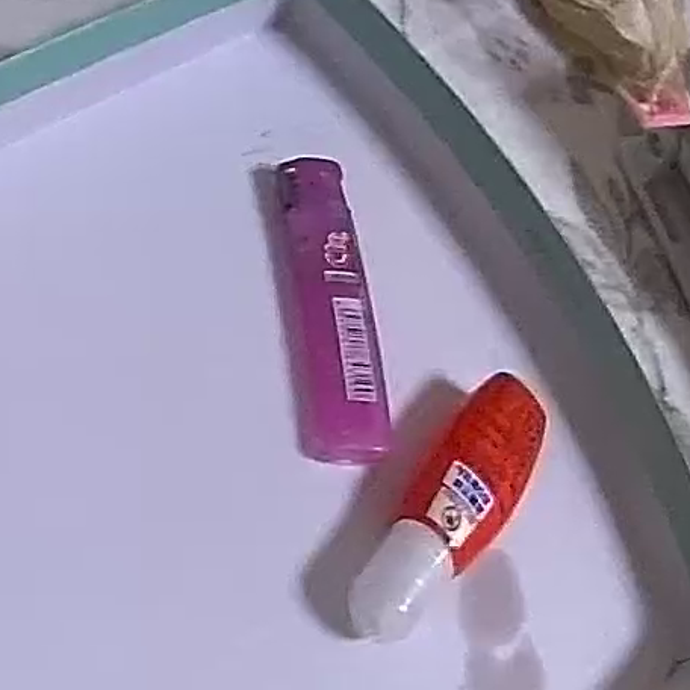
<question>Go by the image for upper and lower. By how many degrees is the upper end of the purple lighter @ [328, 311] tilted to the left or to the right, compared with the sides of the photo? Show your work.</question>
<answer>Ends: upper [299, 158]; lower [345, 466]
Result: left by 8 deg</answer>
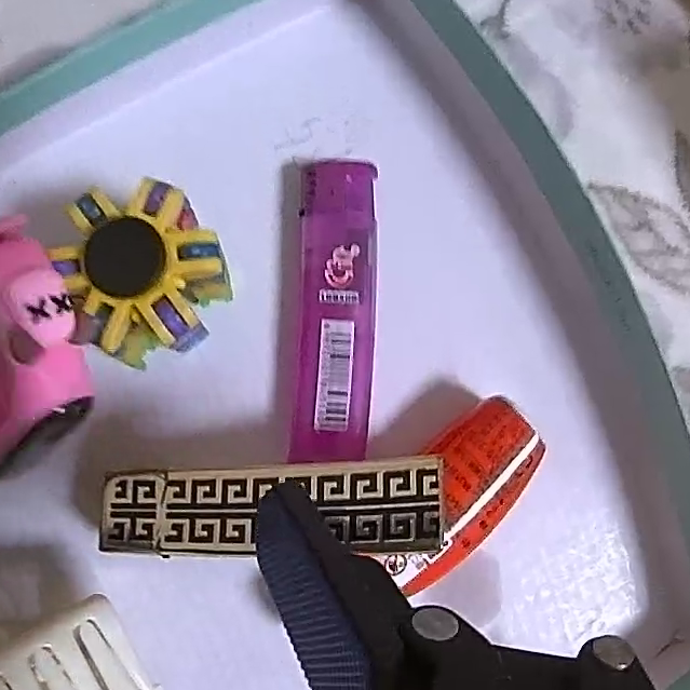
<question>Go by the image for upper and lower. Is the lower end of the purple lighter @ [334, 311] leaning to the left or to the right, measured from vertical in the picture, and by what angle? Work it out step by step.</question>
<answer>Ends: lower [326, 465]; upper [333, 157]
Result: left by 1 deg</answer>
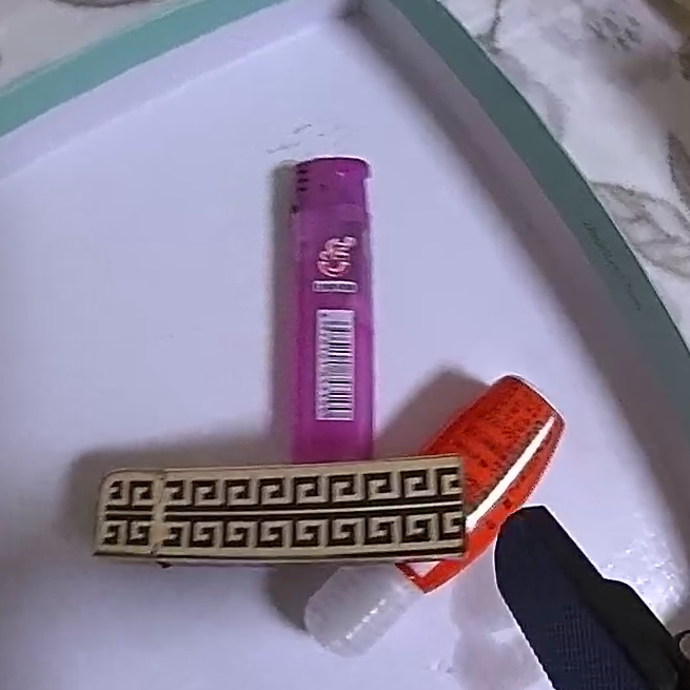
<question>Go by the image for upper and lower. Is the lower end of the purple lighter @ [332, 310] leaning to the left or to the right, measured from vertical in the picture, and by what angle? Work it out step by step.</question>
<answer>Ends: lower [333, 463]; upper [326, 157]
Result: right by 1 deg</answer>
